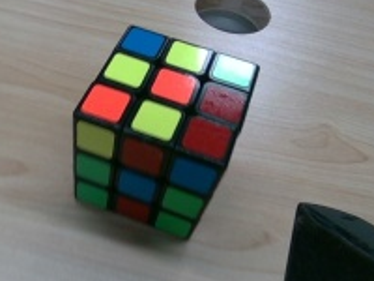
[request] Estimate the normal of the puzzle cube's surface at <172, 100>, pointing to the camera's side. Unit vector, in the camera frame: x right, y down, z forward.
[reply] (0.21, -0.60, -0.77)
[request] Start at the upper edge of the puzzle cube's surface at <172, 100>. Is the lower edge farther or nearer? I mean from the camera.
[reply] nearer
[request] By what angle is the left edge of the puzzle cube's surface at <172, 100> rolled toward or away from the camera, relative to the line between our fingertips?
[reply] 1 deg toward
